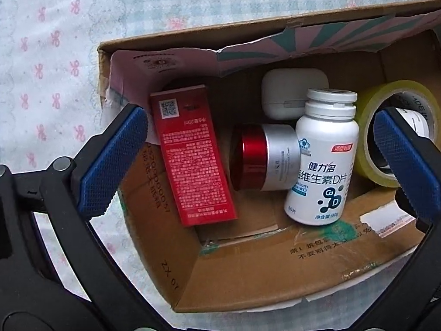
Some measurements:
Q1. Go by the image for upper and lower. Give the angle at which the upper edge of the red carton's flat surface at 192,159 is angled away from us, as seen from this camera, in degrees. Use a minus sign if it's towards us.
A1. -12

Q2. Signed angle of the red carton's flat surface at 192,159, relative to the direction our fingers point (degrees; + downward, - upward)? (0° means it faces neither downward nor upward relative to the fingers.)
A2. -31

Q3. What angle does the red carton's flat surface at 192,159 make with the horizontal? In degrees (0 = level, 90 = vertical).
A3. 1°

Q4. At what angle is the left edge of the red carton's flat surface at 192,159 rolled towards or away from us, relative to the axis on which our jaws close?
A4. Towards by 6°

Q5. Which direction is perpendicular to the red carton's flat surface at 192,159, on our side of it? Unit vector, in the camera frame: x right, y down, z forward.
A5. x=-0.03, y=0.23, z=-0.97

